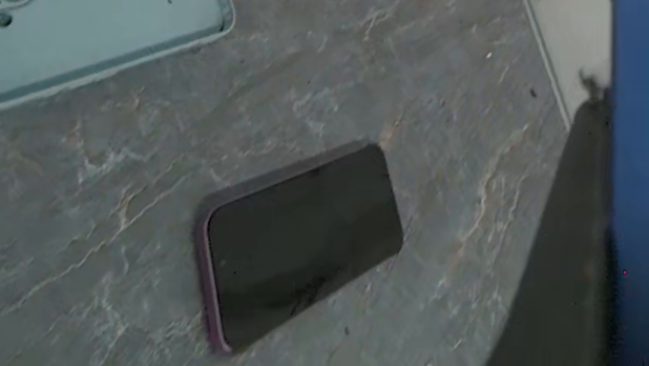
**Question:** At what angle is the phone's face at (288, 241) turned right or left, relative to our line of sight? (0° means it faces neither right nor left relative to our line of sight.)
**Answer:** right by 40 degrees

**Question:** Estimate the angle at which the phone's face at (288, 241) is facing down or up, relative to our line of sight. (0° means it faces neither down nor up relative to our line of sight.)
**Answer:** up by 17 degrees

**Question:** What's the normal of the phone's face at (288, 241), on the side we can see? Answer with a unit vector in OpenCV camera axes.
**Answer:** (0.65, -0.26, -0.72)

